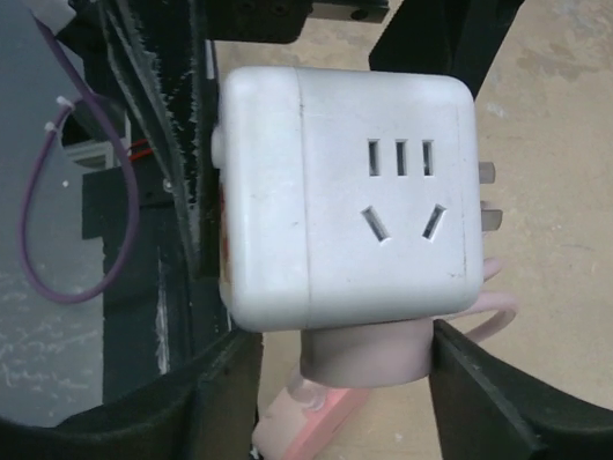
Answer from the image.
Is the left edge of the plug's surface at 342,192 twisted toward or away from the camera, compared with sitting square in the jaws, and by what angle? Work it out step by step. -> Normal (right, down, forward): [0.24, -0.04, -0.97]
Line between the fingertips: [1.00, 0.00, -0.08]
Result: Toward by 18°
